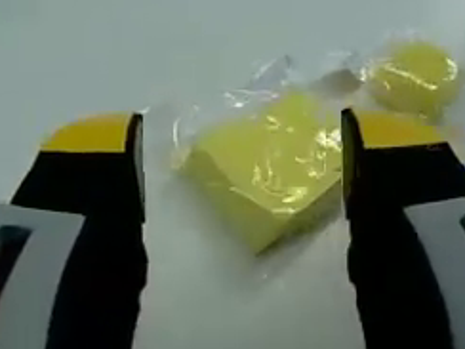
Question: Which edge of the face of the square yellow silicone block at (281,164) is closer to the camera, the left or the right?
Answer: Left.

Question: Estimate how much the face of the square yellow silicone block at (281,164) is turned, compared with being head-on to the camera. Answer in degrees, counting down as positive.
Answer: -34

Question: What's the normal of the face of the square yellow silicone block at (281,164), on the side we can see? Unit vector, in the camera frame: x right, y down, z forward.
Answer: x=0.24, y=-0.51, z=-0.83

